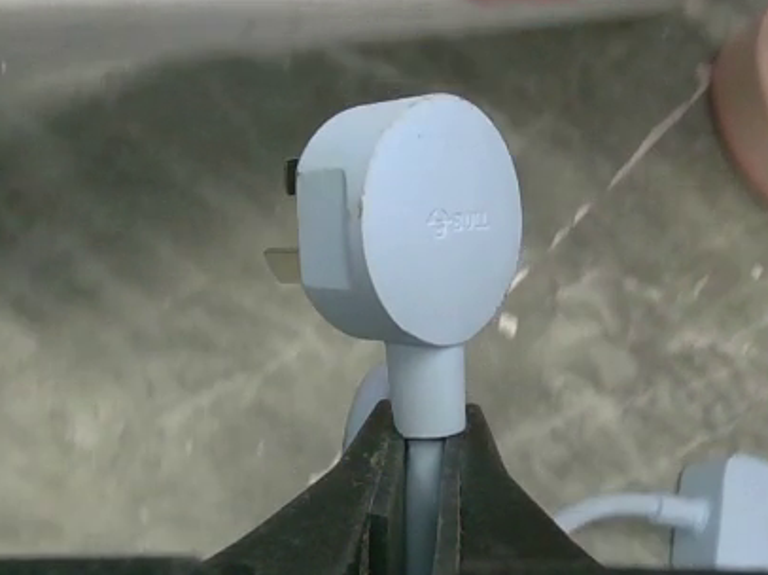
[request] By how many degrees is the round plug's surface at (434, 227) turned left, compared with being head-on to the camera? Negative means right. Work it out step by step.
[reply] Normal (right, down, forward): x=0.64, y=-0.01, z=-0.77
Result: -43
